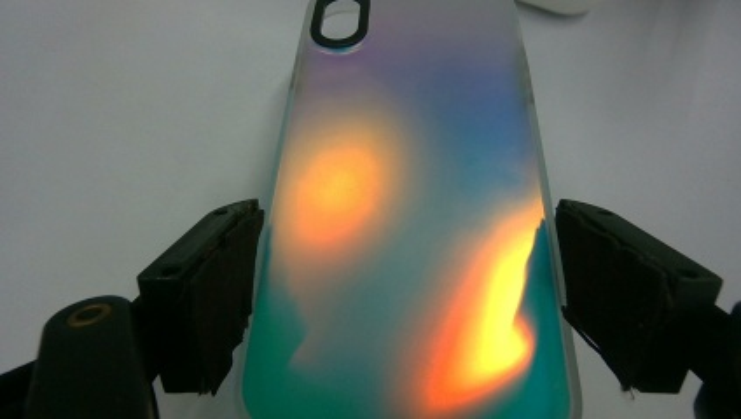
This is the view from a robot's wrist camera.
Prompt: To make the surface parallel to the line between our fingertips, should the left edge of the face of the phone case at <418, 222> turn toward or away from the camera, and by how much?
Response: Turn it 1° toward the camera

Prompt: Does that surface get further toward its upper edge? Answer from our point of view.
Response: Yes

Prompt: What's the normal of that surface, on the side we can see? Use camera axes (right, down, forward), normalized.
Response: [-0.02, -0.38, -0.92]

